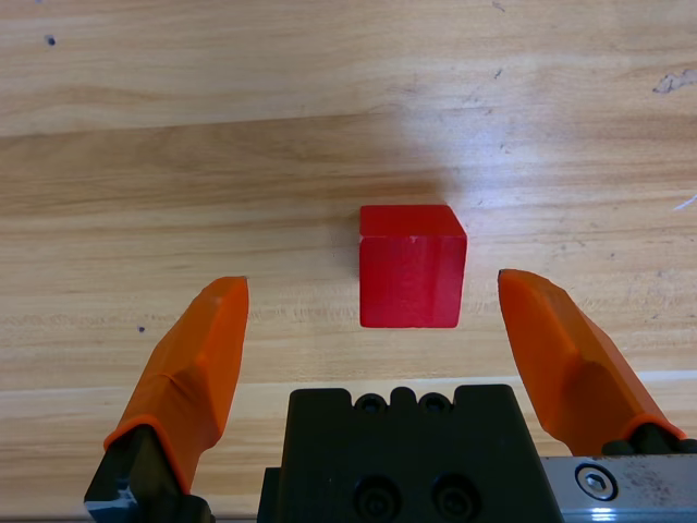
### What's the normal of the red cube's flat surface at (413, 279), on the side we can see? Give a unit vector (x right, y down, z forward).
x=-0.03, y=0.42, z=-0.91

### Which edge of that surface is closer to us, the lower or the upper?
Upper

